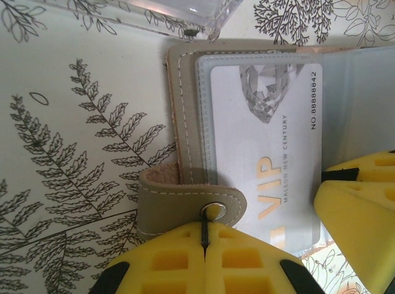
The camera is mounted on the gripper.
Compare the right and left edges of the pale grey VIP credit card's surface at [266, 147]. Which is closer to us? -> left
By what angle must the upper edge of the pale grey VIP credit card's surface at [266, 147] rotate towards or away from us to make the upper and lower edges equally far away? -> turn it 10° away from us
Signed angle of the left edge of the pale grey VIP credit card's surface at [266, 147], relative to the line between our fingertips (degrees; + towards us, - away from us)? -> 23
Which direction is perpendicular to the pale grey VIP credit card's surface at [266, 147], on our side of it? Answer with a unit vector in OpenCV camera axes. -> [0.38, 0.13, -0.92]
